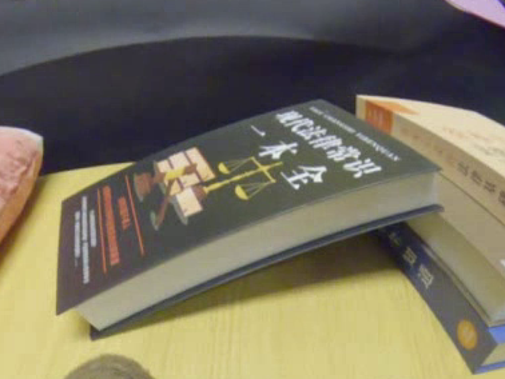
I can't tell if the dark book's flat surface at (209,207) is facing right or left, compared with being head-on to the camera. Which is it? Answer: Left.
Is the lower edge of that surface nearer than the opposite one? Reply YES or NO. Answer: YES
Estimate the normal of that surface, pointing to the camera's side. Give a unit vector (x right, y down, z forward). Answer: x=-0.31, y=-0.77, z=-0.55
